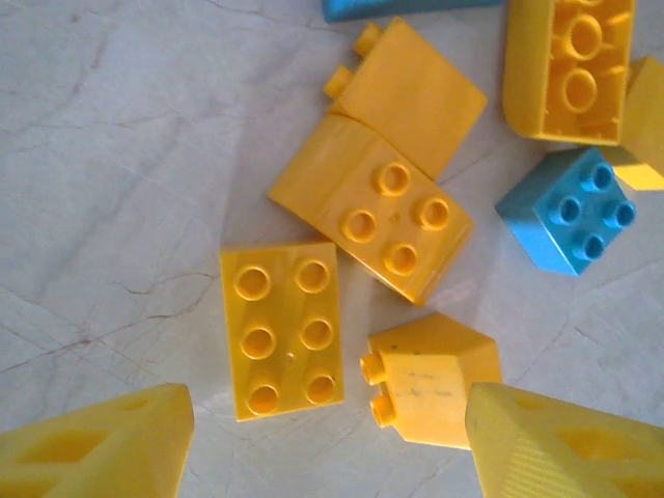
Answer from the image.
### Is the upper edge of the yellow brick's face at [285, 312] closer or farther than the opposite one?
Closer.

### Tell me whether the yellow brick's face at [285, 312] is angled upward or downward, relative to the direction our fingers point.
Up.

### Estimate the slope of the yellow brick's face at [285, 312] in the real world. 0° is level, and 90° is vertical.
3 deg.

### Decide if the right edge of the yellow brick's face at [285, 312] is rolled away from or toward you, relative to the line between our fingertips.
Away.

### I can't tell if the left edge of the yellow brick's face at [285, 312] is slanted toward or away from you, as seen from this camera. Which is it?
Toward.

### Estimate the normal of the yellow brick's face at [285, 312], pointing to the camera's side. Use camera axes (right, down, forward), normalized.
(0.27, 0.15, -0.95)

